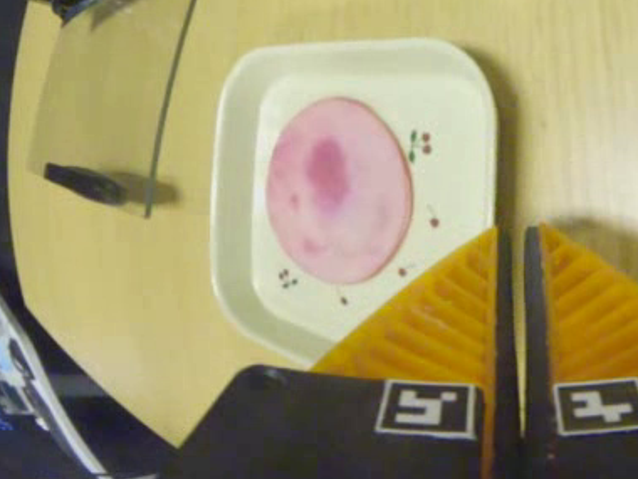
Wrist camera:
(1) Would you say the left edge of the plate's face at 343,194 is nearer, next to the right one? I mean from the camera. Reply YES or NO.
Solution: NO
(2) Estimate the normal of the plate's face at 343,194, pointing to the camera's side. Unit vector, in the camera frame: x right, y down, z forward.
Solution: (-0.73, 0.14, -0.67)
